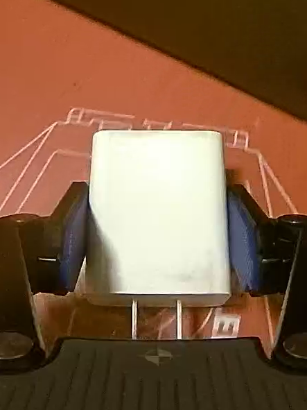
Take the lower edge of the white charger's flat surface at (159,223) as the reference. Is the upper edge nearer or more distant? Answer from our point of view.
more distant
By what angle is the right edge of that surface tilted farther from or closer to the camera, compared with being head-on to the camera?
closer to the camera by 1°
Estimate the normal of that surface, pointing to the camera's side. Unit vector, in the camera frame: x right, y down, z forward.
(-0.03, -0.31, -0.95)
